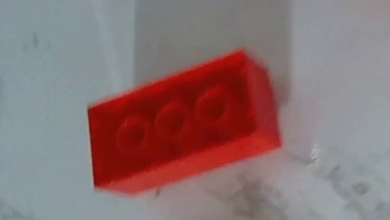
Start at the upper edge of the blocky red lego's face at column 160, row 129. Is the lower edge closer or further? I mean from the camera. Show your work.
Normal (right, down, forward): [-0.54, -0.28, -0.80]
Result: closer

